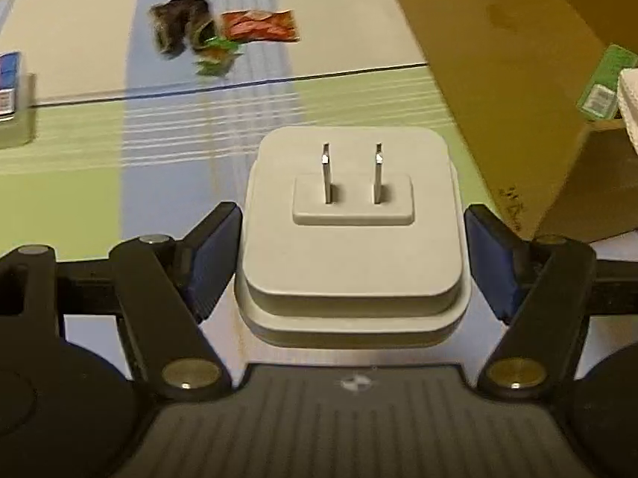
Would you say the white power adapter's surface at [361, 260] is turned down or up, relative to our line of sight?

up

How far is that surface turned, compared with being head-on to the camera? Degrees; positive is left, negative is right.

0

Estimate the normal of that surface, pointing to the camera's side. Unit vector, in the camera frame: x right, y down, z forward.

(-0.05, -0.51, -0.86)

